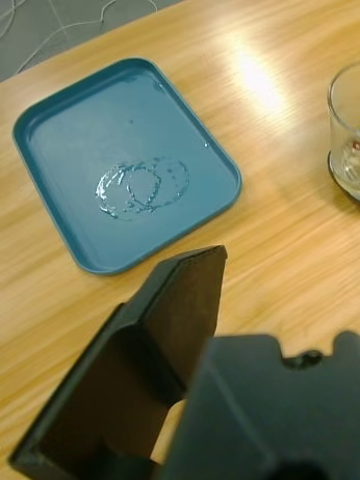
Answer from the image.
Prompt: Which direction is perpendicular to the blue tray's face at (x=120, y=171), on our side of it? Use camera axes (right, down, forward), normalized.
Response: x=-0.39, y=-0.38, z=-0.84

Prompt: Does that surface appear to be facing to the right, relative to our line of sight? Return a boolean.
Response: false

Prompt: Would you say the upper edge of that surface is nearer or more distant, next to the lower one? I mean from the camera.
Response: more distant

